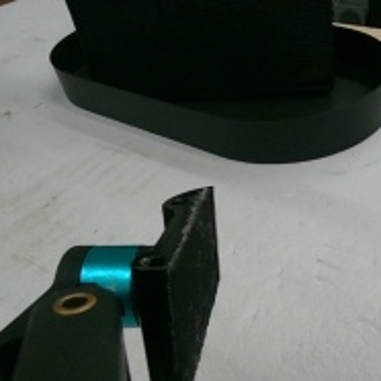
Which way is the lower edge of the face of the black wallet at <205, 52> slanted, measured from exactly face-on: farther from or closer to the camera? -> Farther from the camera.
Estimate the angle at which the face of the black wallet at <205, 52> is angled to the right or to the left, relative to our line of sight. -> 14° to the left.
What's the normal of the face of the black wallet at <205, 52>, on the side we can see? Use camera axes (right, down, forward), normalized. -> x=-0.27, y=0.50, z=-0.83
